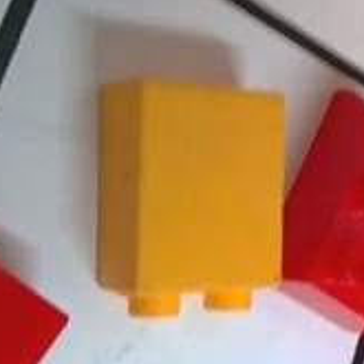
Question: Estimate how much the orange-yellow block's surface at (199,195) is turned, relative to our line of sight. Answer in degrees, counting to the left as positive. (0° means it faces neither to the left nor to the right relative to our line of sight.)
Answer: -30

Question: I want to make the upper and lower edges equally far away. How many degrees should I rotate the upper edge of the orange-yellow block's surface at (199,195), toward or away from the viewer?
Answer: Turn it 1° away from the viewer

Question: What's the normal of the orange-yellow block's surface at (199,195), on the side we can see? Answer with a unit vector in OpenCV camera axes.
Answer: (0.48, 0.00, -0.88)

